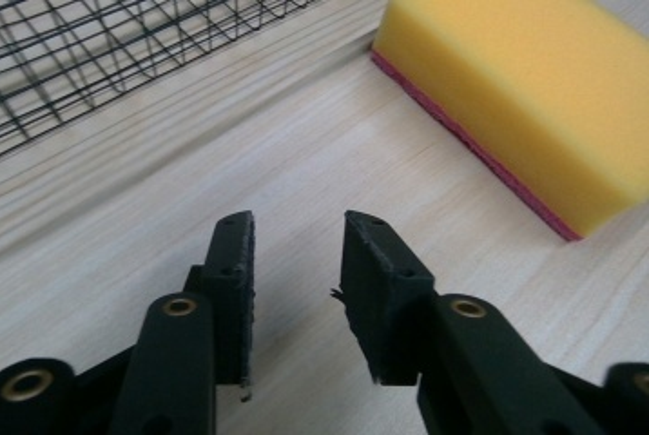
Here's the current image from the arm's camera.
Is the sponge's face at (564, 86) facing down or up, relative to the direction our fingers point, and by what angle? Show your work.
Normal (right, down, forward): (0.19, -0.42, -0.89)
Fingers: (-0.14, -0.30, 0.94)
Result: up by 42 degrees

